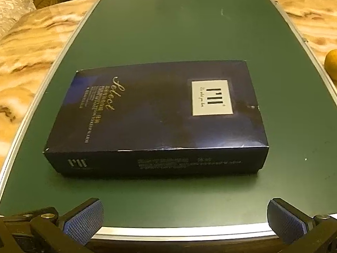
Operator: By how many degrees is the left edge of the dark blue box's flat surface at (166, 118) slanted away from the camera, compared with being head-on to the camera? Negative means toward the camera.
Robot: 8
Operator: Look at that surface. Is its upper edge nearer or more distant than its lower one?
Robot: more distant
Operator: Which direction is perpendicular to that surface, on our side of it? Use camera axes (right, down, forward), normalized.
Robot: [-0.10, -0.64, -0.76]
